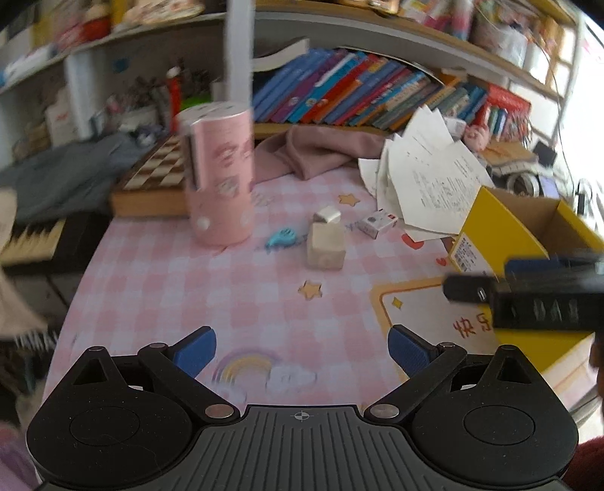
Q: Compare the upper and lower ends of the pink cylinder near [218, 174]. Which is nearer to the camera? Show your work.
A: Ends: upper [216, 102]; lower [223, 246]
Axis, lower to upper (right, down, forward): [0.11, -0.77, -0.63]
Result: The upper end
